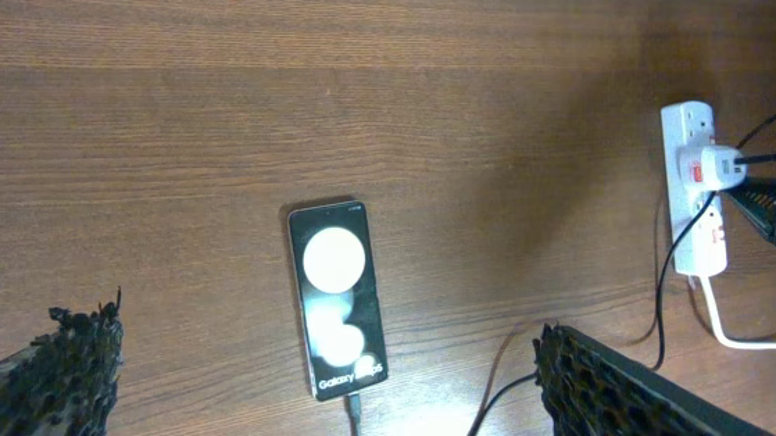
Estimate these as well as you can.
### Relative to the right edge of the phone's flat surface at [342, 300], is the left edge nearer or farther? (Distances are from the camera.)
nearer

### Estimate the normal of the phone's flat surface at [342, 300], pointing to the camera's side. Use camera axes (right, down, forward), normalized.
(0.43, 0.02, -0.90)

